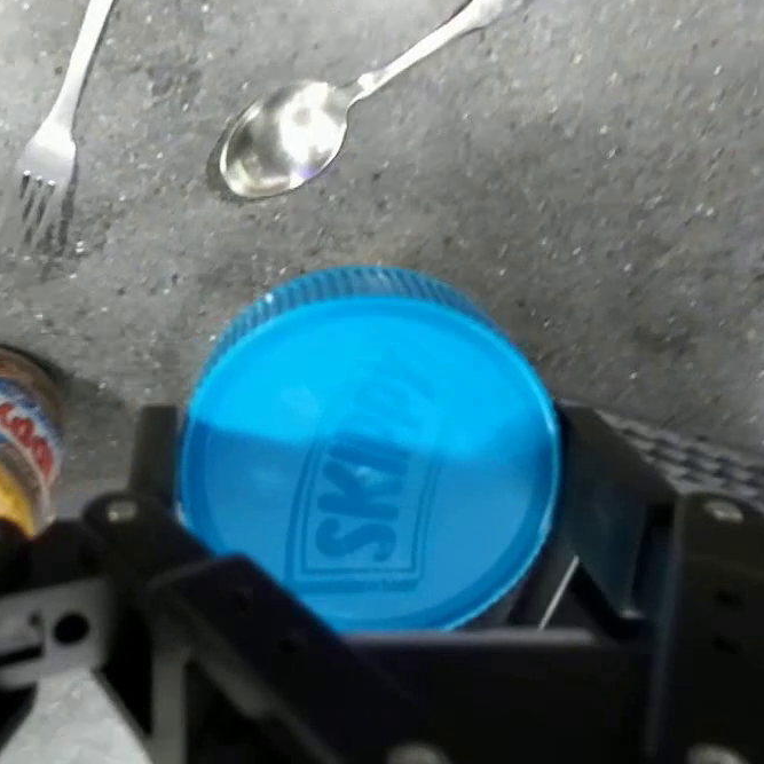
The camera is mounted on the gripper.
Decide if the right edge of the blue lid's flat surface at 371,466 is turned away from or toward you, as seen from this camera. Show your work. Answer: Normal (right, down, forward): x=0.17, y=0.32, z=-0.93
Result: Away from me
